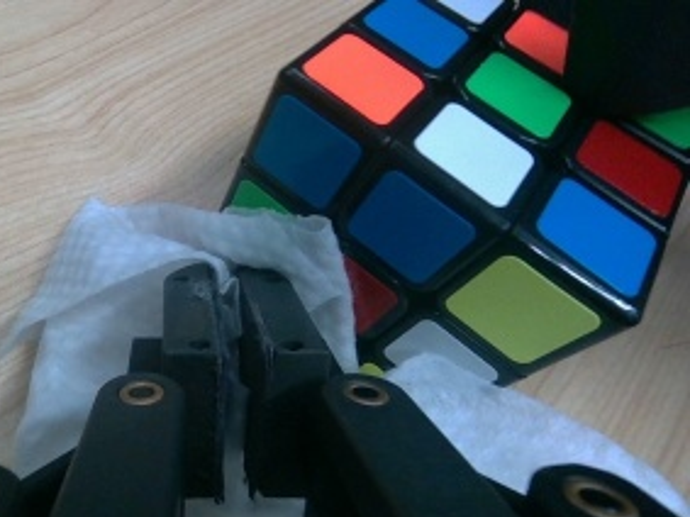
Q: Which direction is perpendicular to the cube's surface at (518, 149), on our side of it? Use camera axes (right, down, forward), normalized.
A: [0.31, -0.40, -0.86]
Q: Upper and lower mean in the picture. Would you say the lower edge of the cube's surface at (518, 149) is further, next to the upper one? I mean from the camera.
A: No
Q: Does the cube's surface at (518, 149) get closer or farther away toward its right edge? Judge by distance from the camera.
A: Farther away
